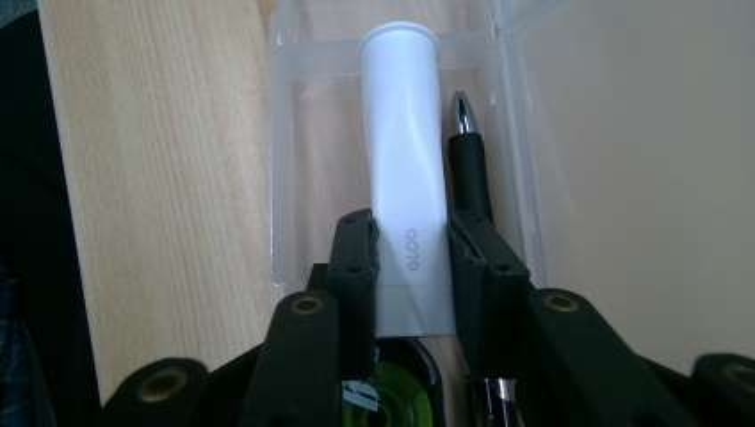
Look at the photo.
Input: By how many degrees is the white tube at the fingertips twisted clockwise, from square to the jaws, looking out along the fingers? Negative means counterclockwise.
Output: -3
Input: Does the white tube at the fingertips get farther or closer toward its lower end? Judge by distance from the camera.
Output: Closer
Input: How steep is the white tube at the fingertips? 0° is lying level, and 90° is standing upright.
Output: 0 degrees
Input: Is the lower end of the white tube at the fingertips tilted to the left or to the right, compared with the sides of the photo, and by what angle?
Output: 3 degrees right
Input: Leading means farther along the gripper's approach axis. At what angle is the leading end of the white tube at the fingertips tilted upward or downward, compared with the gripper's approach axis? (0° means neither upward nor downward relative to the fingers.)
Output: 63 degrees up
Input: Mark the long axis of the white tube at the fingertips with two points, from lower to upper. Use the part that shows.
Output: (x=416, y=334) and (x=398, y=21)
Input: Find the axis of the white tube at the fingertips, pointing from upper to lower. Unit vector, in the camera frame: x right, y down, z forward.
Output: (0.04, 0.98, -0.18)
